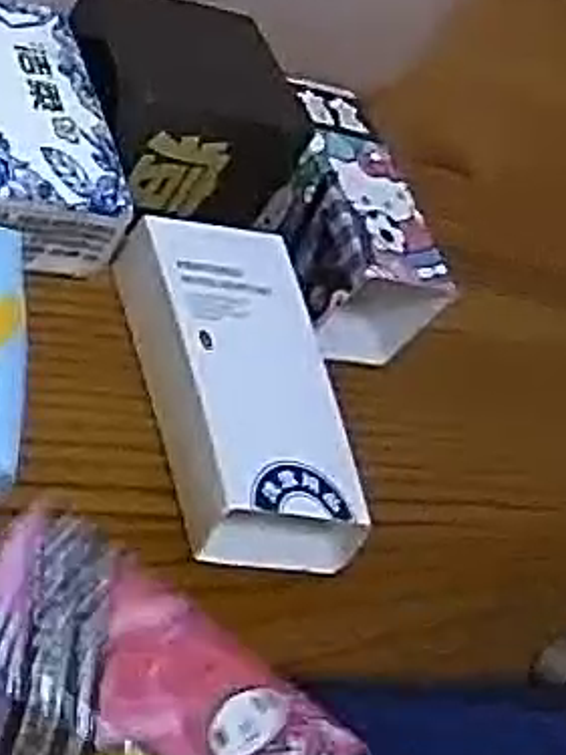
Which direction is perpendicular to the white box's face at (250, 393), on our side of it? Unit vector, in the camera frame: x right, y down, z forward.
(0.53, -0.58, -0.62)
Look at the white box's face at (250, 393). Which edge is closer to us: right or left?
the left edge
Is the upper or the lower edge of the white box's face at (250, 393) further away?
the upper edge
